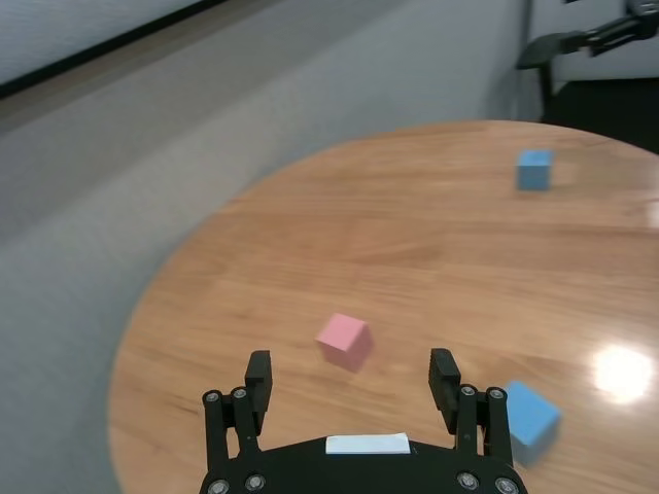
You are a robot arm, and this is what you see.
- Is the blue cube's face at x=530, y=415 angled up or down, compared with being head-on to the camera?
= up
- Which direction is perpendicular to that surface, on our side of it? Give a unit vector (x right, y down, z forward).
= [-0.27, -0.75, -0.60]
